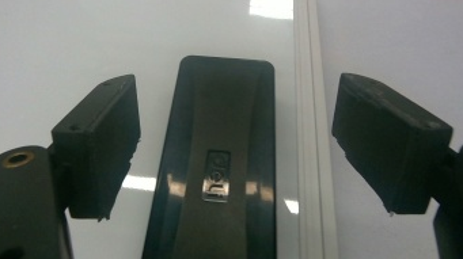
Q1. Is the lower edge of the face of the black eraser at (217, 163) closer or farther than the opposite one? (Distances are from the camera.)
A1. Closer.

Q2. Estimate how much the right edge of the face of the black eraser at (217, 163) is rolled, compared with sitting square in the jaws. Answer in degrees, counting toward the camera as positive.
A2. 1

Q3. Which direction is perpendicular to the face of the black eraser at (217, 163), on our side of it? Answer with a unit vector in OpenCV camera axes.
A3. x=0.03, y=-0.44, z=-0.90

